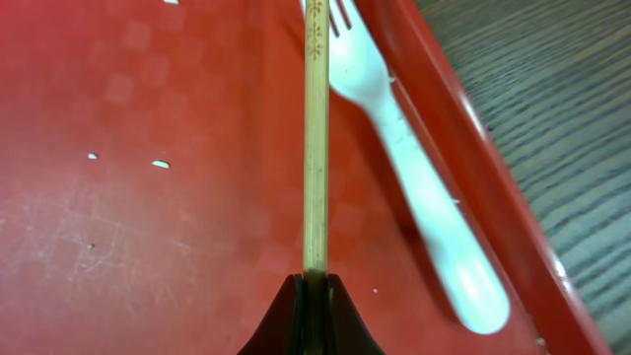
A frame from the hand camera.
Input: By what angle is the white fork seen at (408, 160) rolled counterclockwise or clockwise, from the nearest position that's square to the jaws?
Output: 32° counterclockwise
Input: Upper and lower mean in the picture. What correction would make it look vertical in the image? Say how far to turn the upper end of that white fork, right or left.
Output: Turn it 28° right
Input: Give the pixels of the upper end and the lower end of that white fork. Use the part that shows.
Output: (323, 4) and (499, 330)
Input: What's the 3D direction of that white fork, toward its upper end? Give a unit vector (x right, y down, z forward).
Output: x=-0.46, y=-0.89, z=0.07
